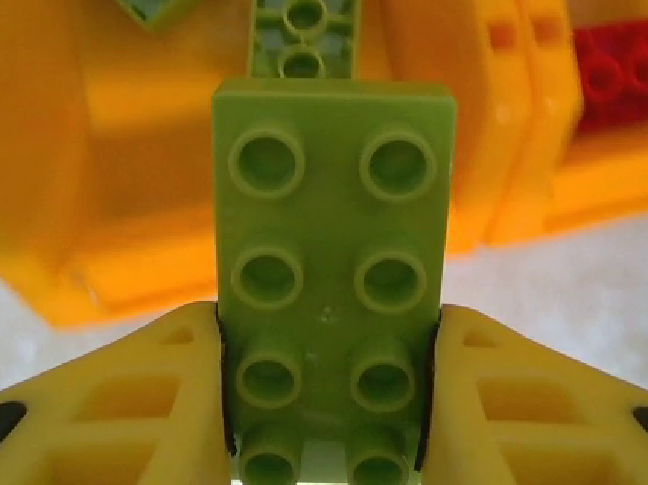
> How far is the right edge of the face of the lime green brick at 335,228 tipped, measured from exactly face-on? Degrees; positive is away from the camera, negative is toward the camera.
0
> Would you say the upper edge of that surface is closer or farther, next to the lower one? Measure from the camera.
Closer
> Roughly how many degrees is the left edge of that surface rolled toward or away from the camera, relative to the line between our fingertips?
0 degrees
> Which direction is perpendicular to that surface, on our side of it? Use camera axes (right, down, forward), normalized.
[-0.01, 0.41, -0.91]
